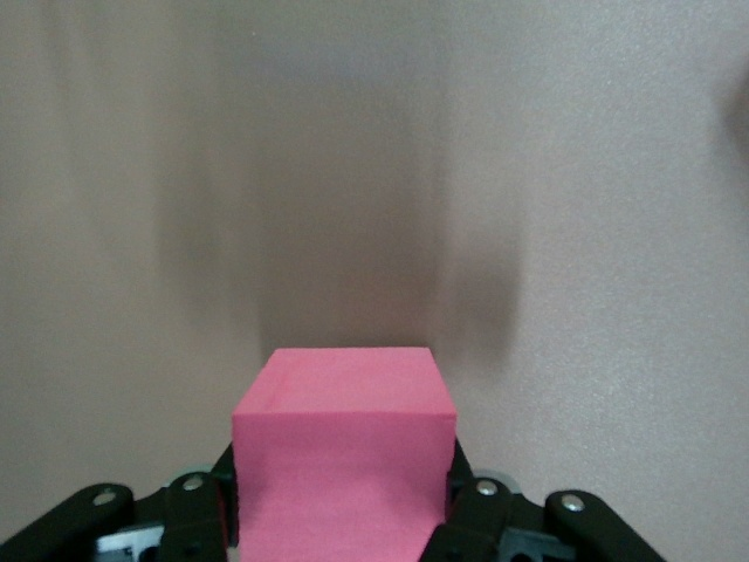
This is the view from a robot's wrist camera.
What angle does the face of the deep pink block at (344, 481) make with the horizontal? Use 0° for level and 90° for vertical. 14°.
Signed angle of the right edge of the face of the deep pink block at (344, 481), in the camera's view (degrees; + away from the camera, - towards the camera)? -3
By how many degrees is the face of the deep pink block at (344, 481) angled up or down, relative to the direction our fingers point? Down by 3°.
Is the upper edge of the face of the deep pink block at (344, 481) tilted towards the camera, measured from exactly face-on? Yes.
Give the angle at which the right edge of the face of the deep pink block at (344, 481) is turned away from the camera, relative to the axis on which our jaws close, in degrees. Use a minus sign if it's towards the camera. 1
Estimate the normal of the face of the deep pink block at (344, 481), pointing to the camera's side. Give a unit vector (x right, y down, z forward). [0.01, 0.12, -0.99]
